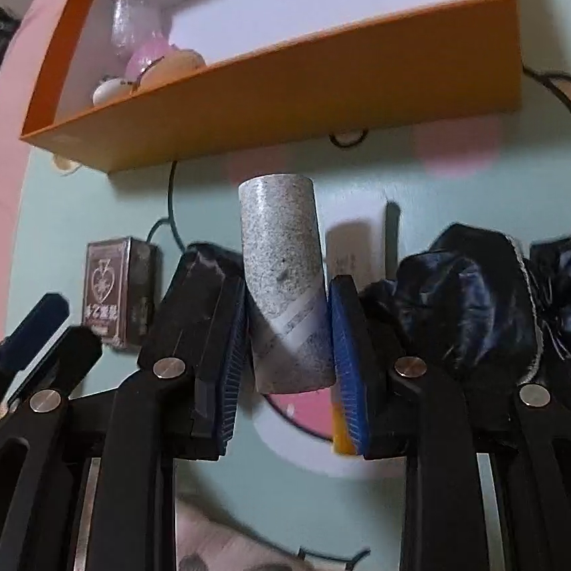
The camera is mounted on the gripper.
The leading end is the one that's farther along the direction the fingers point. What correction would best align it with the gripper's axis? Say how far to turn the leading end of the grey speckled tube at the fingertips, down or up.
turn it down by 56°
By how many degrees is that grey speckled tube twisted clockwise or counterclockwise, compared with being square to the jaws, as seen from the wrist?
counterclockwise by 8°
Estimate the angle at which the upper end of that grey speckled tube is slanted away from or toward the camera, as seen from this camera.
away from the camera by 5°
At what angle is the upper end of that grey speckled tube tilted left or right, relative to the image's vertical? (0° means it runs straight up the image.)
left by 7°
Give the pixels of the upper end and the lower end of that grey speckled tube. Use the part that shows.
272,174 and 298,394
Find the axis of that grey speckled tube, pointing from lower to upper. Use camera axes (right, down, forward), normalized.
[-0.11, -0.99, 0.08]
